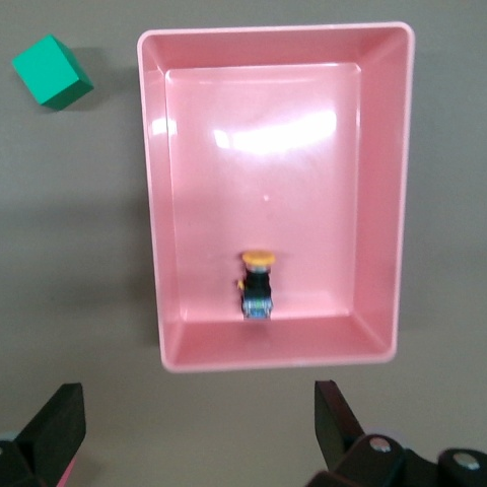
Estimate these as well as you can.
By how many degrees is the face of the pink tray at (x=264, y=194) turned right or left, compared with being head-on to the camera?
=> 6° right.
